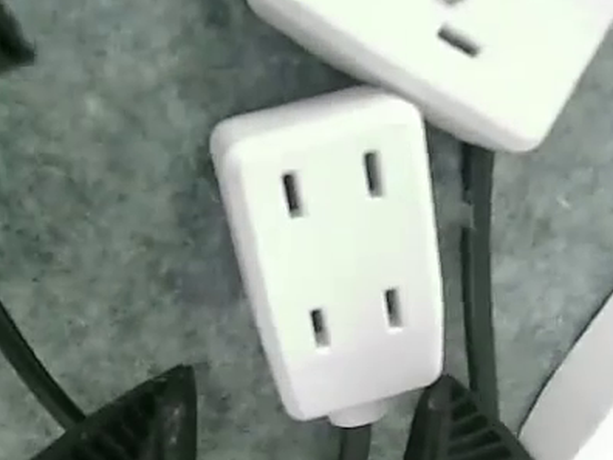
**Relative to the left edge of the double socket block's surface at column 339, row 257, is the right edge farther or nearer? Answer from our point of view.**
farther

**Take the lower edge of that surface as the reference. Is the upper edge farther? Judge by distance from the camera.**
no

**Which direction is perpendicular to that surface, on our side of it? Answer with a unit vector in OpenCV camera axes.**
x=0.27, y=0.26, z=-0.93

